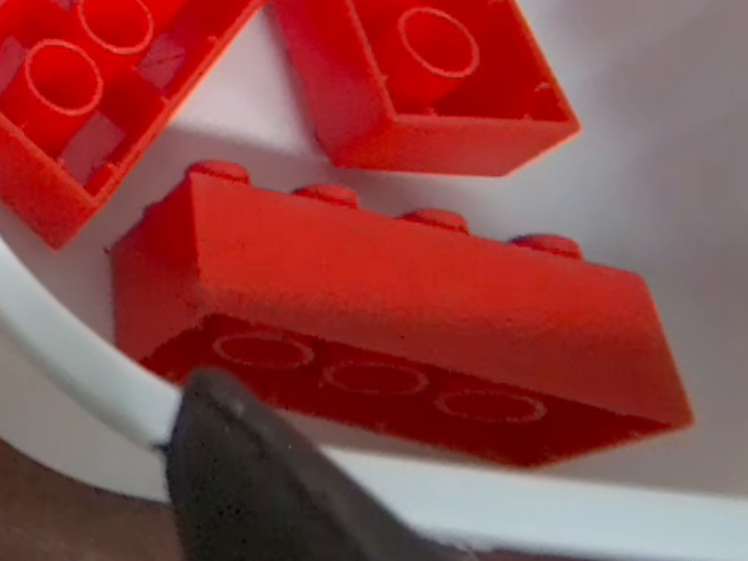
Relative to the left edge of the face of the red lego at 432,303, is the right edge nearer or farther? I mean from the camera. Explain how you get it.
Normal (right, down, forward): x=0.49, y=-0.28, z=-0.83
Result: Farther.
